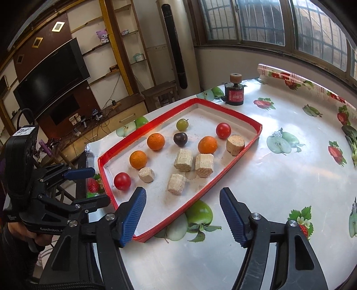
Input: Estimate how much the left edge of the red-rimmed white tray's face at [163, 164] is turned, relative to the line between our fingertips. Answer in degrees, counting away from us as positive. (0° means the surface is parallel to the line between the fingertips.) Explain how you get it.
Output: Normal (right, down, forward): (-0.20, -0.71, -0.67)
Line between the fingertips: (1.00, 0.00, -0.02)
Result: 11
